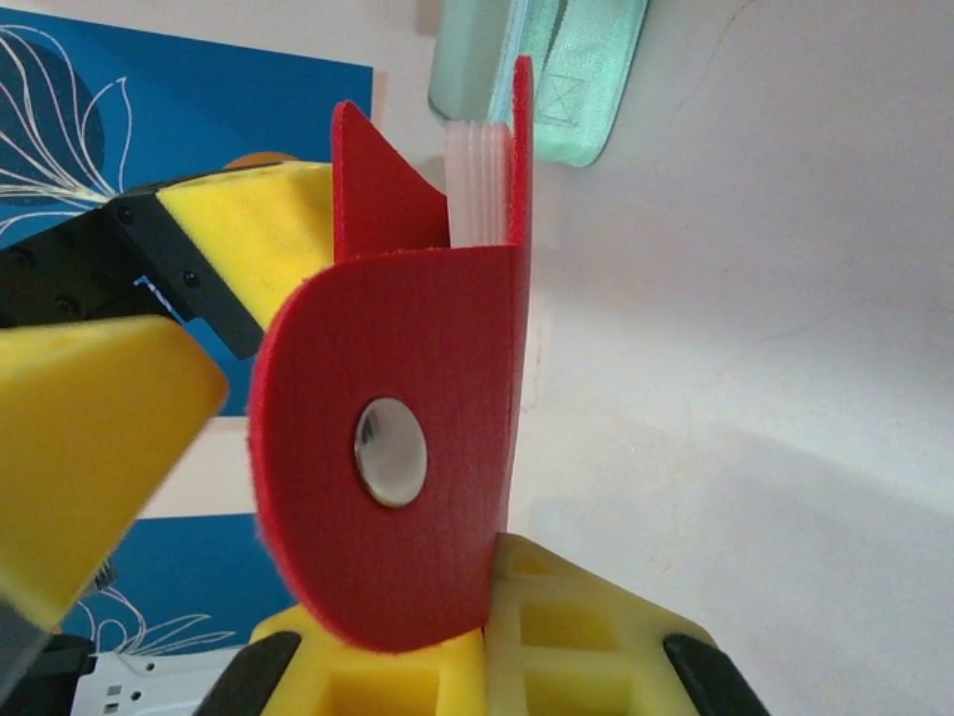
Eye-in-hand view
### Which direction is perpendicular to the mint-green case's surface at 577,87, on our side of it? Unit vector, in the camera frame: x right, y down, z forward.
x=0.27, y=0.69, z=-0.68

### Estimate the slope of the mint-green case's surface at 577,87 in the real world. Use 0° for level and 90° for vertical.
86°

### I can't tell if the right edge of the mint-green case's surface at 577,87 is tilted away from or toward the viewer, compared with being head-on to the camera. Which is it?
Away

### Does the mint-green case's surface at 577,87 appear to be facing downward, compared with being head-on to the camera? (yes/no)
Yes

